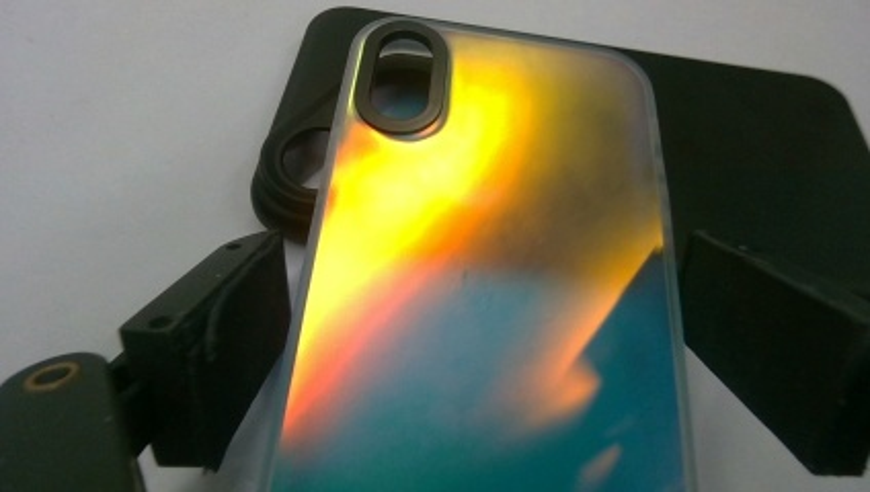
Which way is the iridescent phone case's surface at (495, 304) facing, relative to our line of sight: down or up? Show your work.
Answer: Normal (right, down, forward): x=0.10, y=-0.39, z=-0.92
Result: Up.
